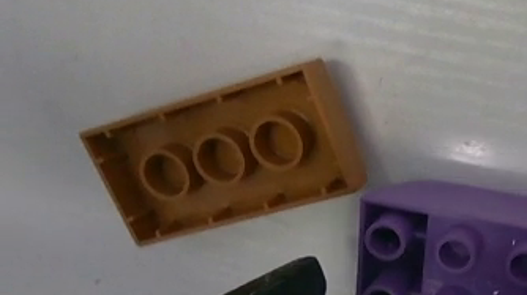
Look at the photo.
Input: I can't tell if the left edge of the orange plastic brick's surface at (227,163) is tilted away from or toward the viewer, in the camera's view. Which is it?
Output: Away from the viewer.
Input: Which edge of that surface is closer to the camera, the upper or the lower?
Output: The upper edge.
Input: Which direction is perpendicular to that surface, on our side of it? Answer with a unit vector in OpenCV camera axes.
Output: (-0.45, 0.23, -0.86)
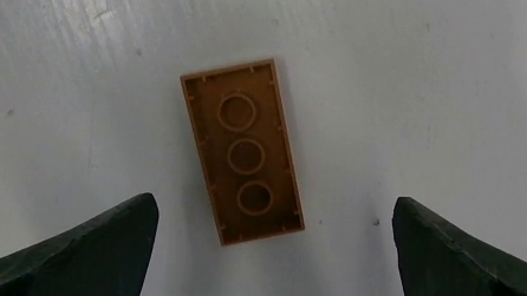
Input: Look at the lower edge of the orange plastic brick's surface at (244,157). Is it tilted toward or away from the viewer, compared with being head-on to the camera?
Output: Away from the viewer.
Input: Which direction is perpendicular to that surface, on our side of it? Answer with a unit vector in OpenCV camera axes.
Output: (0.02, 0.27, -0.96)
